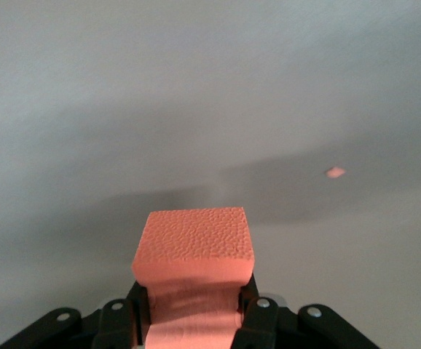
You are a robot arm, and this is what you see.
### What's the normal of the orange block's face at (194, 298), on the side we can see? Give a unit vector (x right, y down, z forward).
(0.00, 0.20, -0.98)

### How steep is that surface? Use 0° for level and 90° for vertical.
8°.

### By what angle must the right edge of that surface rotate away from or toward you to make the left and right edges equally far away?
Turn it 3° away from me.

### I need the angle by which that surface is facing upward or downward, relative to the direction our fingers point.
5° downward.

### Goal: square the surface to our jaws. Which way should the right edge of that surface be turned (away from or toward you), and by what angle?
0°.

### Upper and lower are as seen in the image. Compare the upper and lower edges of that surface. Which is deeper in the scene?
The lower edge.

